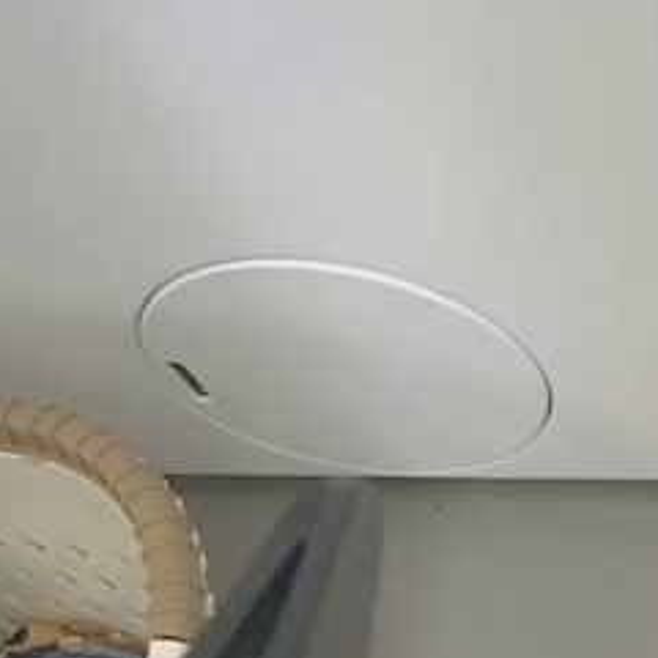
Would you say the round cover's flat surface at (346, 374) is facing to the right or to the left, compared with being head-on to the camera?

Left.

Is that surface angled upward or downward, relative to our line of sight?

Down.

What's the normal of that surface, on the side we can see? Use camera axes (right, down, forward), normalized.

x=-0.22, y=0.82, z=-0.52

